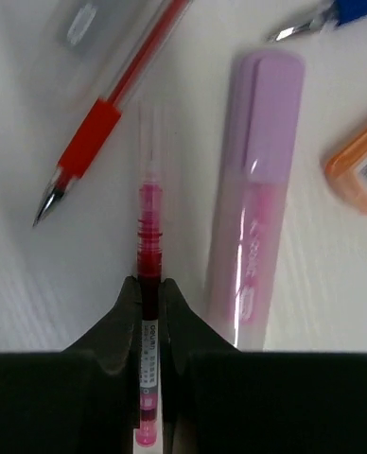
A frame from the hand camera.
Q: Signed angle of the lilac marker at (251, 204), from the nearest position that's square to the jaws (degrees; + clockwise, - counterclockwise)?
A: 5
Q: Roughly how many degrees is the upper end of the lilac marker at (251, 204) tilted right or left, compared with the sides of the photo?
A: 7° right.
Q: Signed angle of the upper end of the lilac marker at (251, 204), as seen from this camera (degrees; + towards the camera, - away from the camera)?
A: 7
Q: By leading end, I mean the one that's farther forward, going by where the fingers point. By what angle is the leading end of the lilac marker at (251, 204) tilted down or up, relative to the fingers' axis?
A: 53° up.
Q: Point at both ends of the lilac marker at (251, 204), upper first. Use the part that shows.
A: (270, 50) and (233, 347)
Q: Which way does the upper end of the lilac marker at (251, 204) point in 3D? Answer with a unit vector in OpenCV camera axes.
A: (0.09, -0.98, -0.19)
